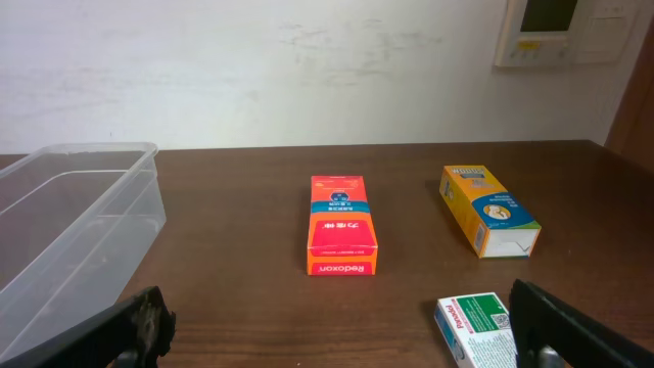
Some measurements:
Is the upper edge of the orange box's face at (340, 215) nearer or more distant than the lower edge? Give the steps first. Normal (right, down, forward): [0.00, -0.86, -0.51]
Result: more distant
